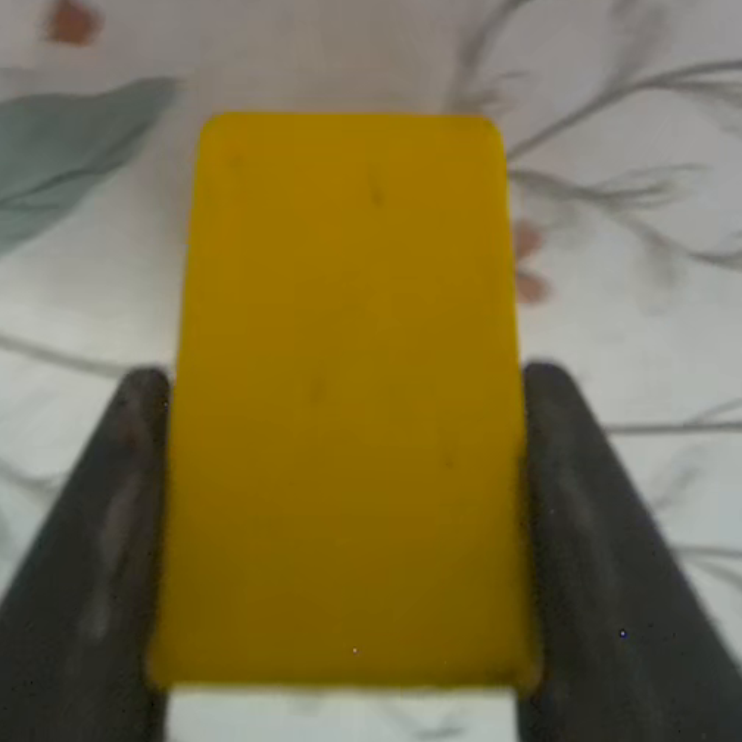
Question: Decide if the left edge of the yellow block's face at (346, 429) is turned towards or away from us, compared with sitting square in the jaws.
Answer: towards us

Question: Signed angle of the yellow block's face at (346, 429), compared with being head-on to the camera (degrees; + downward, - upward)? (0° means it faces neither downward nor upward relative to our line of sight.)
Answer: -5

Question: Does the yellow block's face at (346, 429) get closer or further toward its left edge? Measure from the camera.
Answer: closer

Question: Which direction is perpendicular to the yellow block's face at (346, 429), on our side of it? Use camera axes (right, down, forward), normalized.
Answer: x=0.17, y=-0.13, z=-0.98

